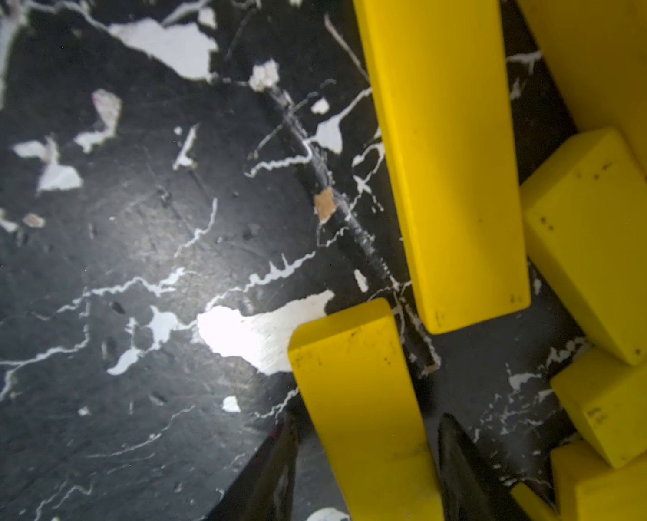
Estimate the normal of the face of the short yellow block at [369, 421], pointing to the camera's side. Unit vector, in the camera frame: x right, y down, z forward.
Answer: [-0.06, 0.22, -0.97]
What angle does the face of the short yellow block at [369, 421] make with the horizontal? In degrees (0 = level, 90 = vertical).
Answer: 1 degree
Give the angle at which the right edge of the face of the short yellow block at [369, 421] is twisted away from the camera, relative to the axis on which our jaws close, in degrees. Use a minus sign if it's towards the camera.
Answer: 6
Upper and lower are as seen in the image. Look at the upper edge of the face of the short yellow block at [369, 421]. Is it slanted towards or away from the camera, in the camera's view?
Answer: towards the camera
